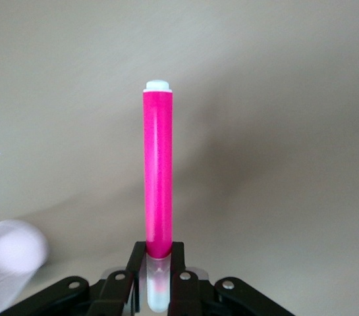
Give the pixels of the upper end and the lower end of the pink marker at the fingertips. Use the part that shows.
(157,80) and (159,258)

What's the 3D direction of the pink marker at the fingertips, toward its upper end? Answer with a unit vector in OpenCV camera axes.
[0.00, -0.98, -0.17]

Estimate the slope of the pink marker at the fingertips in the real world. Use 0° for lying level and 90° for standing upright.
10°

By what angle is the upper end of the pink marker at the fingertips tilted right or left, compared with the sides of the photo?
1° left

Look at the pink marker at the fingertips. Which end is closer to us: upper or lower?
upper

